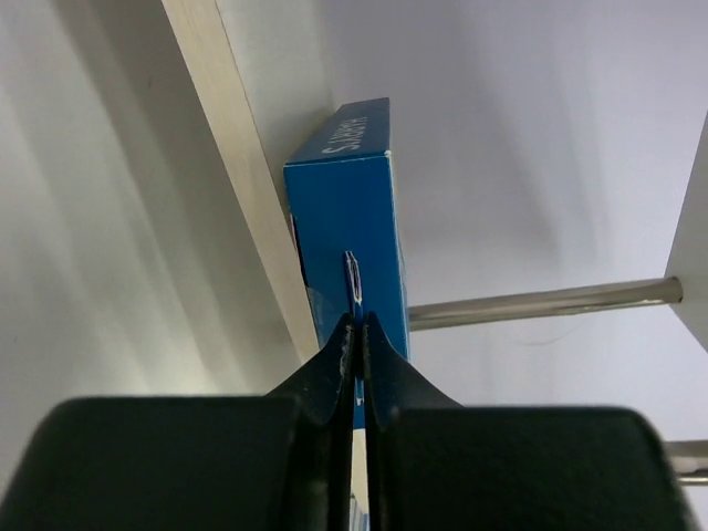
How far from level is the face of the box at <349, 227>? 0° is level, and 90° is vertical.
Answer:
86°.
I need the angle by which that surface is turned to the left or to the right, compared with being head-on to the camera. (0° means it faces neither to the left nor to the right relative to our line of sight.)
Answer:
Left by 2°.
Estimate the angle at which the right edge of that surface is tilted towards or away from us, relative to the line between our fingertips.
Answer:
0°.
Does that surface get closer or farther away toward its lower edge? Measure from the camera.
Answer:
Farther away.
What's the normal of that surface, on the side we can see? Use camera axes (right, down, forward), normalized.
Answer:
[-0.02, 0.42, -0.90]
